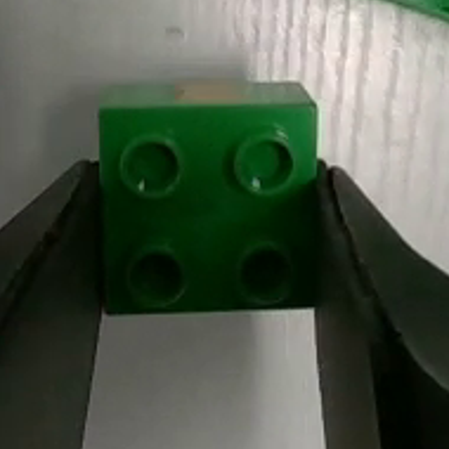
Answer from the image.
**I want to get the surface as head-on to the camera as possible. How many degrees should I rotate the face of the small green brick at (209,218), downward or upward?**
Turn it 14 degrees up

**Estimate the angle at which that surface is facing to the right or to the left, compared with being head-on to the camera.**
1 degree right

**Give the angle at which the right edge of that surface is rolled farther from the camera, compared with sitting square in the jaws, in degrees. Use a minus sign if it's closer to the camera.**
4

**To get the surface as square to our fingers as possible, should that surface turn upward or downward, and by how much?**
Turn it 45 degrees down

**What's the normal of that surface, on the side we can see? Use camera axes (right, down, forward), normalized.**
x=0.04, y=0.25, z=-0.97

